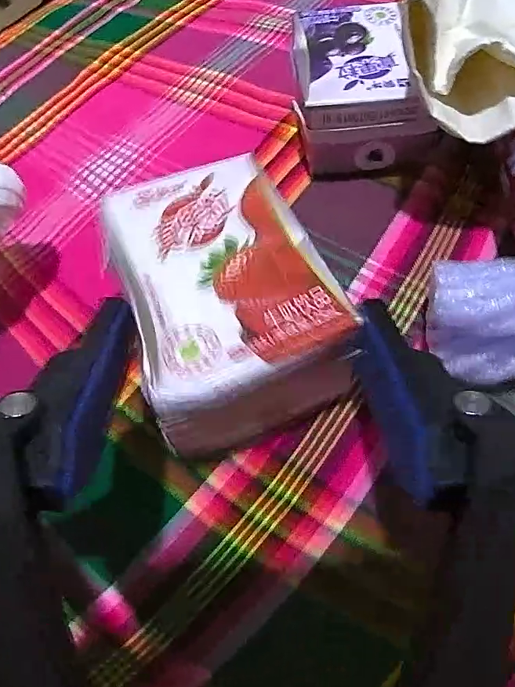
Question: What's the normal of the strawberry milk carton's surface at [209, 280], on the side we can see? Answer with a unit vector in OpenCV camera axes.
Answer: (-0.07, -0.49, -0.87)

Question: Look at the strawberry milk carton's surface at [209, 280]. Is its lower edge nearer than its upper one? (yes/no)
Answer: yes

